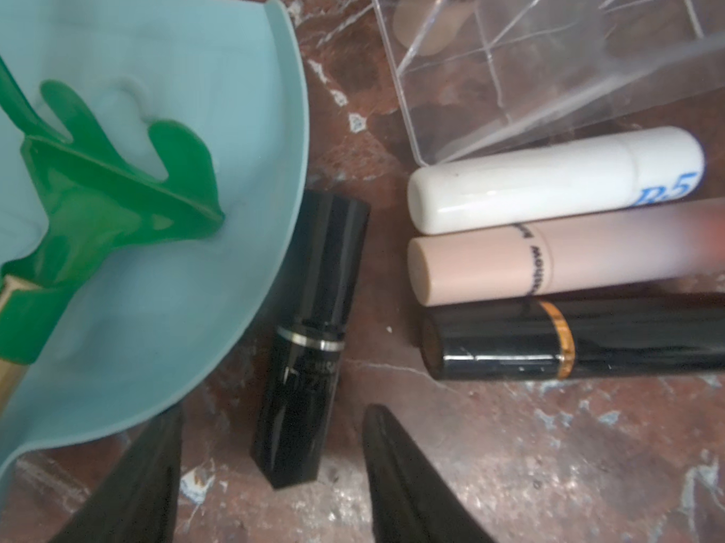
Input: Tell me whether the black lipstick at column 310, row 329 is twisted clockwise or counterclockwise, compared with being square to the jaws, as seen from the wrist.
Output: Clockwise
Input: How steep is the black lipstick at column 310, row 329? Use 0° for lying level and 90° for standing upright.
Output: 4 degrees
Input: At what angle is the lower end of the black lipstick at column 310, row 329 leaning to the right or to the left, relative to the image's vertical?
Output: To the left by 11 degrees
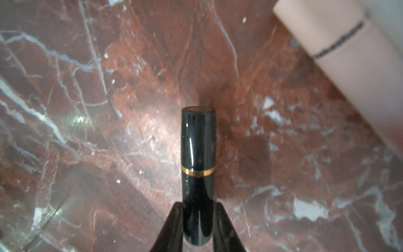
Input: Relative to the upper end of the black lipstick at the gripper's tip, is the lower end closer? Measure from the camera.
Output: No
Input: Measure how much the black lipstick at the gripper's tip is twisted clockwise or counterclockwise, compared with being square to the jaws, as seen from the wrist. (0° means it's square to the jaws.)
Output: Counterclockwise by 1 degree
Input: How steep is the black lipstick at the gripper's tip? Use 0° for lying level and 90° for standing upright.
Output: 4 degrees
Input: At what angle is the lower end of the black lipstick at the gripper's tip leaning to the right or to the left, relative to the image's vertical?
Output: 0 degrees
